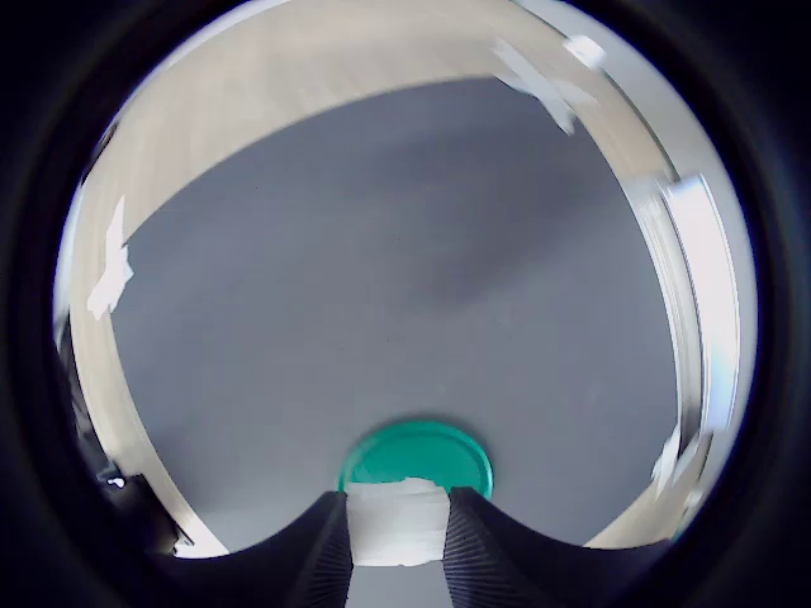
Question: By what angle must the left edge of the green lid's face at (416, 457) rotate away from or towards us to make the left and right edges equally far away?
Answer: turn it 7° away from us

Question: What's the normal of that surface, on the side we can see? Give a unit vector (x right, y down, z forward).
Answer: (0.08, -0.07, -0.99)

